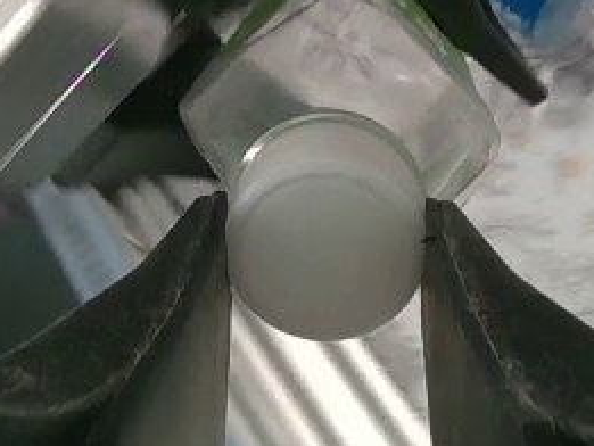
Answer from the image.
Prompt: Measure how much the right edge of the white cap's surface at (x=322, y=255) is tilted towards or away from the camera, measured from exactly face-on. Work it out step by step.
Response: Normal (right, down, forward): [0.05, 0.35, -0.93]
Result: 5° away from the camera

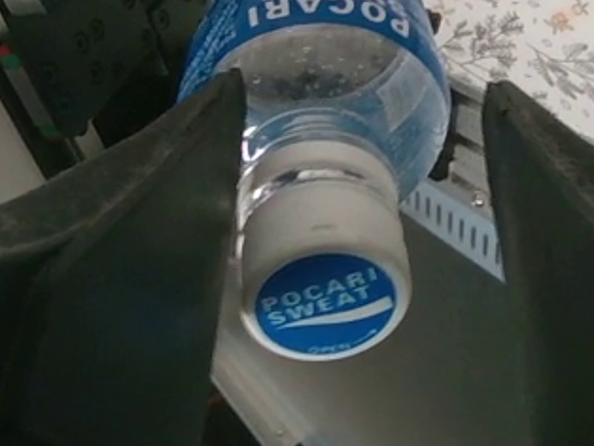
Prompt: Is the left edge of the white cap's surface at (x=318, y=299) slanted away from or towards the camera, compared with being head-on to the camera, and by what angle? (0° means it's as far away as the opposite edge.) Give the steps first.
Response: Normal (right, down, forward): [-0.01, 0.68, -0.73]
Result: 2° towards the camera

